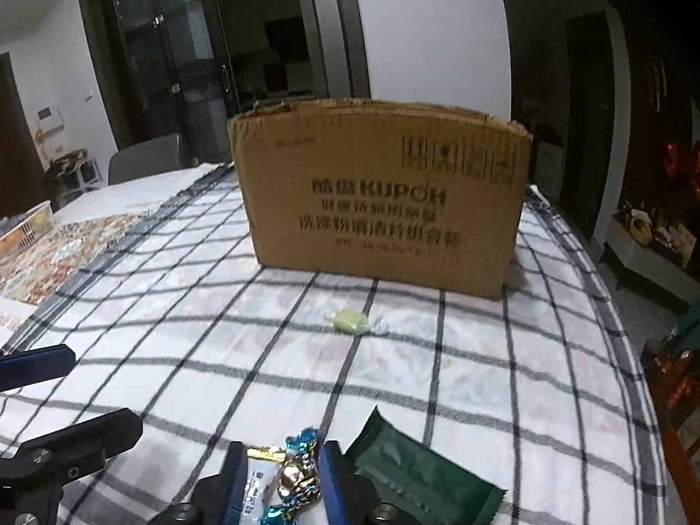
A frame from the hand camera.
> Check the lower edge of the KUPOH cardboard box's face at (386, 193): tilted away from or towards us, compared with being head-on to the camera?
away
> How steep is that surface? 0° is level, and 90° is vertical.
88 degrees
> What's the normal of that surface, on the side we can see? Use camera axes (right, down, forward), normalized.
[-0.21, 0.54, -0.81]
